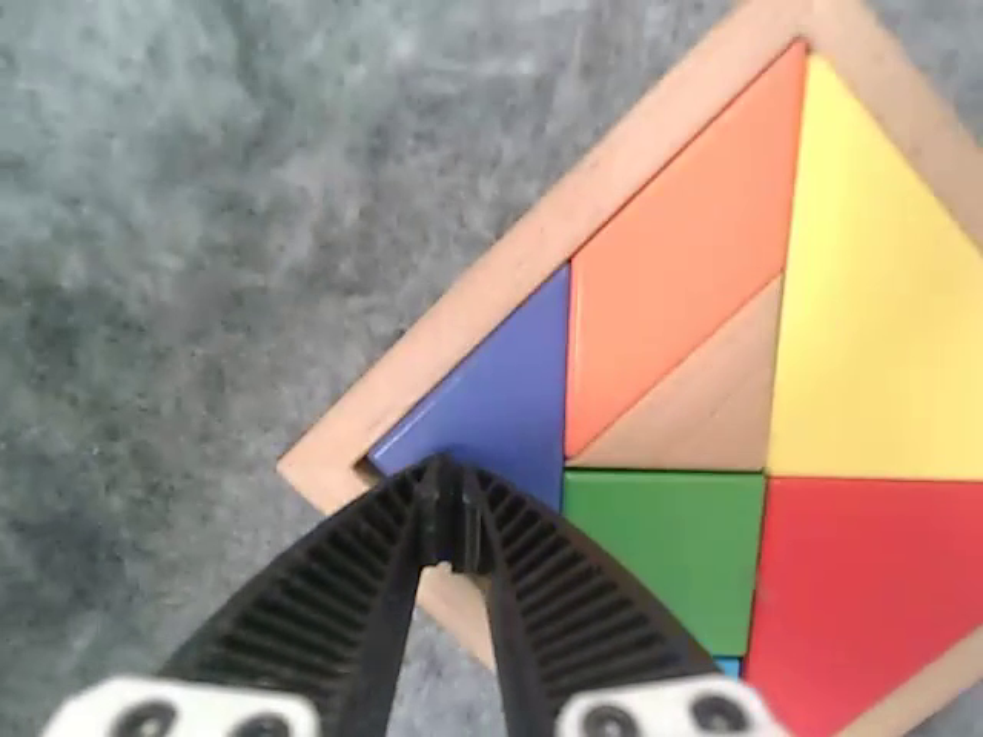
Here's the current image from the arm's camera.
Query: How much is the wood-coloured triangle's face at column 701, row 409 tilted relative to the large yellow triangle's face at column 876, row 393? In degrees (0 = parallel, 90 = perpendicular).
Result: 3 degrees.
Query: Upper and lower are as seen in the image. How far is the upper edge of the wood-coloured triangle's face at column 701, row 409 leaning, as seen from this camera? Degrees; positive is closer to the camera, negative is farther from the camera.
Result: 16
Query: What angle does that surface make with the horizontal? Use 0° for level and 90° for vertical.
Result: 2 degrees.
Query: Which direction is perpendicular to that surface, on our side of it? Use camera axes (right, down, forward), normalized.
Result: (-0.04, 0.22, -0.98)
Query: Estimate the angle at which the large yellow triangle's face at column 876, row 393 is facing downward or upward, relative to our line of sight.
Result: 13 degrees down.
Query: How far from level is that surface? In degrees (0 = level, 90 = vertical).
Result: 4 degrees.
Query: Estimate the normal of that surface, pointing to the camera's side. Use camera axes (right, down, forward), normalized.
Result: (-0.02, 0.18, -0.98)
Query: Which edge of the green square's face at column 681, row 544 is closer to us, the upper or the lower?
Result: Upper.
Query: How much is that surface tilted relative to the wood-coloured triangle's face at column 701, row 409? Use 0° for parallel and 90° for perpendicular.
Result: 1 degree.
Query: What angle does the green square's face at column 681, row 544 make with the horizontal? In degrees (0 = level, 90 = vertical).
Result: 3 degrees.
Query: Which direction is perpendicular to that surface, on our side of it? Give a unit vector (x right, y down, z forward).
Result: (-0.04, 0.24, -0.97)
